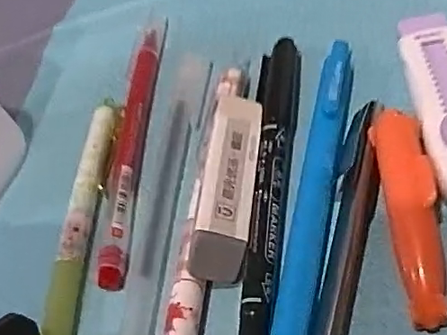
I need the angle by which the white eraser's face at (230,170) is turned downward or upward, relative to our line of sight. 37 degrees up
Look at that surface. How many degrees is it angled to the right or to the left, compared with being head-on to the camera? 1 degree right
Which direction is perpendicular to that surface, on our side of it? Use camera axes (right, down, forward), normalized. [0.00, -0.60, -0.80]
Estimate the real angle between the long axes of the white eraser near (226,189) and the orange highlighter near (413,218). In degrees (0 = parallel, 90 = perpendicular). 8 degrees
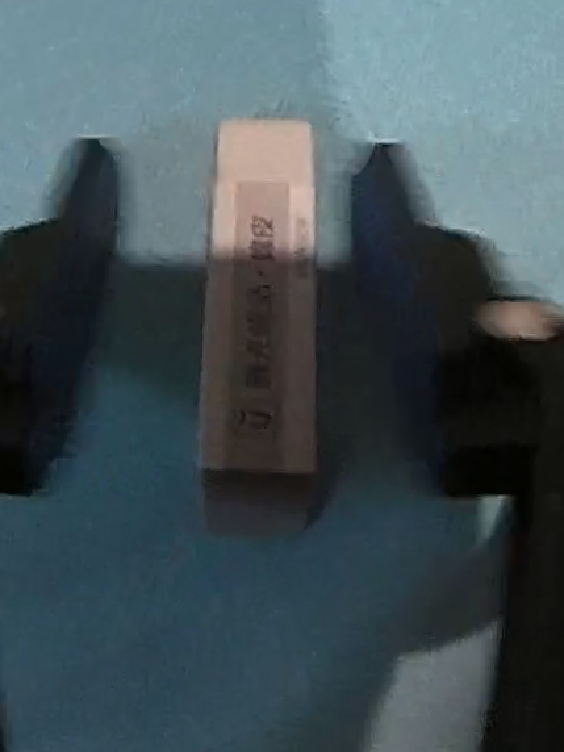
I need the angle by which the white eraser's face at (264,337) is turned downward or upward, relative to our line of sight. 19 degrees up
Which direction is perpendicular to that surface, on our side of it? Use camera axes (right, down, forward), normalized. [0.03, -0.27, -0.96]
